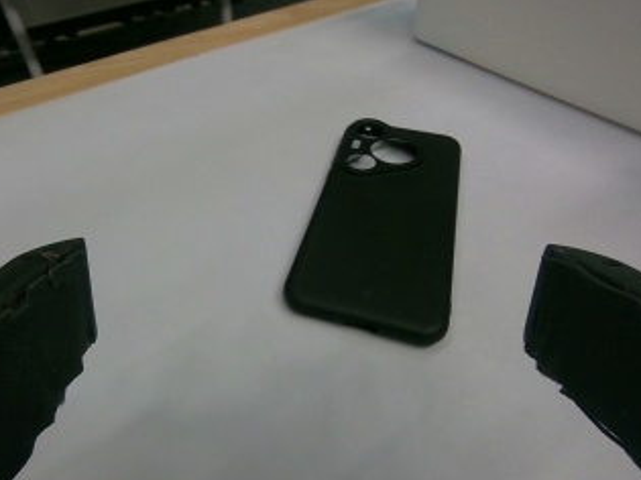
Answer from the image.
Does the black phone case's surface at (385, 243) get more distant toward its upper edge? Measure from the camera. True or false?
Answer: True.
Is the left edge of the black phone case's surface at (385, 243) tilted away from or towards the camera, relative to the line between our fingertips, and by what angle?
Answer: Away from the camera by 1 deg.
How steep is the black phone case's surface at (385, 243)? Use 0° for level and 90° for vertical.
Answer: 0 deg.
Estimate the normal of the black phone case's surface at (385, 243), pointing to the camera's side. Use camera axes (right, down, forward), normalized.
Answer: [0.06, -0.68, -0.73]
